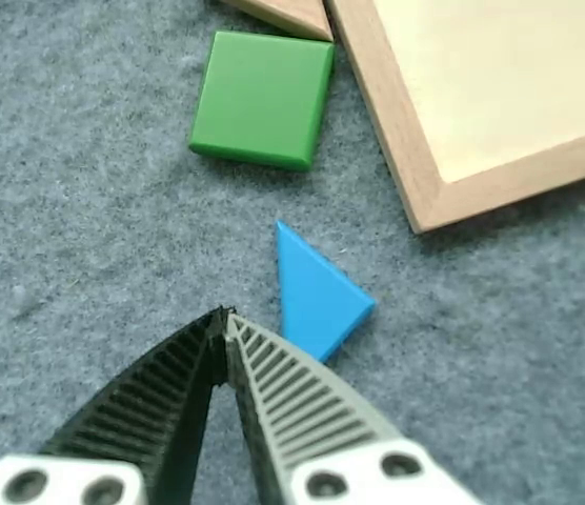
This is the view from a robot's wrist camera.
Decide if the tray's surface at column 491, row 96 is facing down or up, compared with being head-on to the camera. Up
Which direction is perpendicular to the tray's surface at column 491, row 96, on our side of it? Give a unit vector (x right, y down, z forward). x=-0.06, y=-0.09, z=-0.99
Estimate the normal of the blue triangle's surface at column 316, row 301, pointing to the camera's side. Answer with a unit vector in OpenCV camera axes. x=-0.09, y=-0.11, z=-0.99
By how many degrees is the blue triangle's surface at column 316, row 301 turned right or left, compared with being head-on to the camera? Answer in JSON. {"direction": "left", "degrees": 2}
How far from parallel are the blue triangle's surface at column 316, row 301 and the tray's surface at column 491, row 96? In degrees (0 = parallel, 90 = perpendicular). 2°
